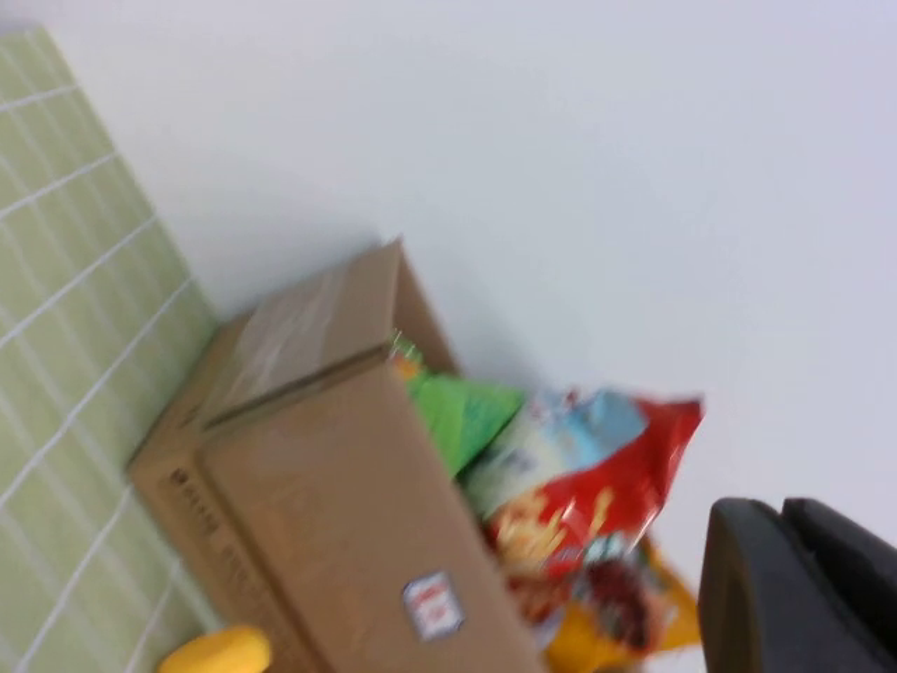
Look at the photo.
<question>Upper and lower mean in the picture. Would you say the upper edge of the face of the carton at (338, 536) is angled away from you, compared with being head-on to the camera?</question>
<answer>nope</answer>
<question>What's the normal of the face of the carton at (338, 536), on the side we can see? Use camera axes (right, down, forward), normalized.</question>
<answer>(0.00, 0.36, -0.93)</answer>
